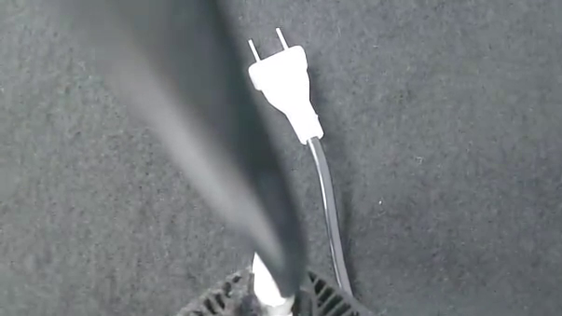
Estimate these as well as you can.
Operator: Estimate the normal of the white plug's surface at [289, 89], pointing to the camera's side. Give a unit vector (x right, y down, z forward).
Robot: [-0.10, -0.15, -0.98]
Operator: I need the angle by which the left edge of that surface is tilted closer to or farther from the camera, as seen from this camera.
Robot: farther by 5°
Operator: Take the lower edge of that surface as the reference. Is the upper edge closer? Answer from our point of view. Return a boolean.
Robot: false
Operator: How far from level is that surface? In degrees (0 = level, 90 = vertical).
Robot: 1°
